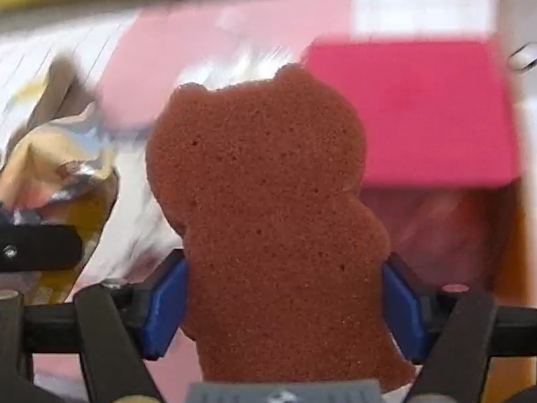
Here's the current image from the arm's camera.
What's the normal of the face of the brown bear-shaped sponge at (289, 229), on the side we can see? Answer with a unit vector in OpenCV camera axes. (-0.11, -0.29, -0.95)
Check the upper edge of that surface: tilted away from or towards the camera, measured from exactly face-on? Away.
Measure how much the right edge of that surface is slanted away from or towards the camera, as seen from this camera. 4 degrees towards.
